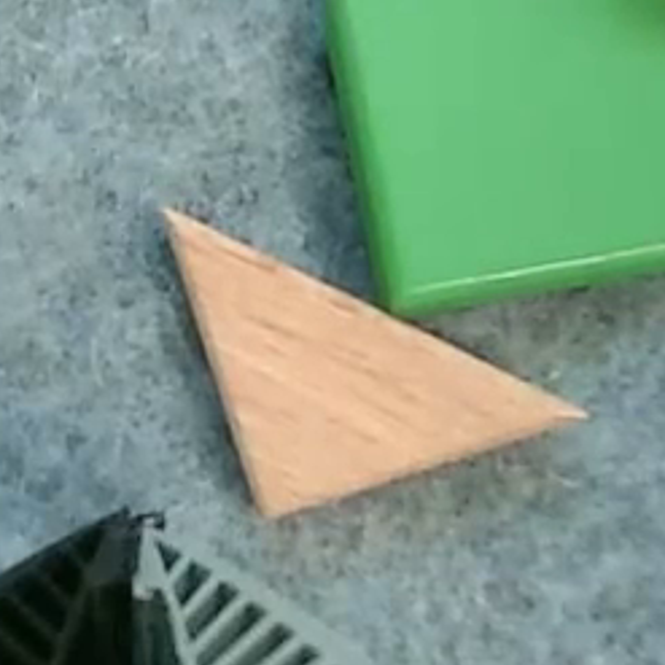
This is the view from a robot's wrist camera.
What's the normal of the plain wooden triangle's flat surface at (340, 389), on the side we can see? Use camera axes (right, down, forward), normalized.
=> (0.06, -0.09, -0.99)
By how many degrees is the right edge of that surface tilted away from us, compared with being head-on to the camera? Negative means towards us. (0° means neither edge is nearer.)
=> 4
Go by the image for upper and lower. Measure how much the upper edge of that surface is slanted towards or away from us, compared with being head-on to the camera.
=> 3 degrees away from us
